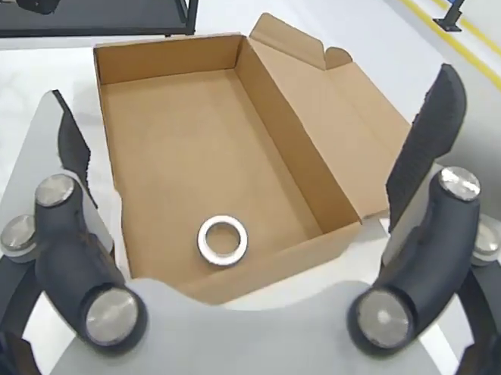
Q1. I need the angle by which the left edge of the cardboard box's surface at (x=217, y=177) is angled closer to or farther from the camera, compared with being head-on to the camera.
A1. 7° closer to the camera.

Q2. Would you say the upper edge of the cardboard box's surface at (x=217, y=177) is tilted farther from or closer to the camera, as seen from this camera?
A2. Farther from the camera.

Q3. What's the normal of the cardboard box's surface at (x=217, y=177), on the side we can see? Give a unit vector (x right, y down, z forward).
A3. x=0.16, y=-0.51, z=-0.85

